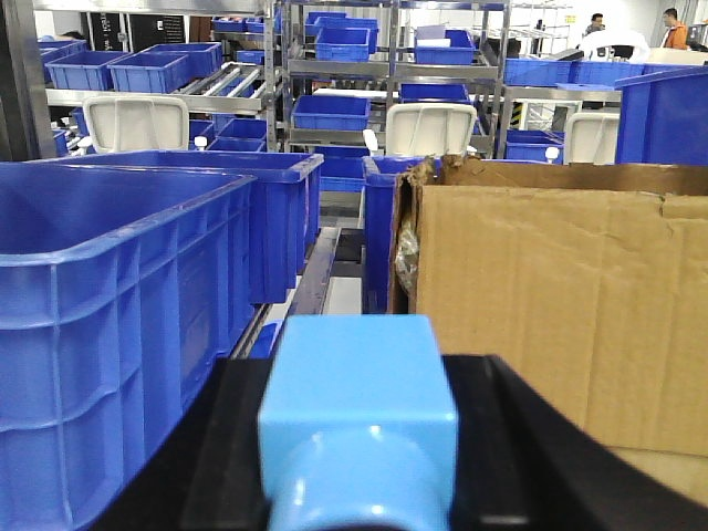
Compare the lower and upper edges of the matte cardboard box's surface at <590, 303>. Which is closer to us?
the upper edge

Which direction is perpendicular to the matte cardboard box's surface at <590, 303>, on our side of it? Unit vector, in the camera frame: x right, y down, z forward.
x=-0.15, y=0.21, z=-0.97

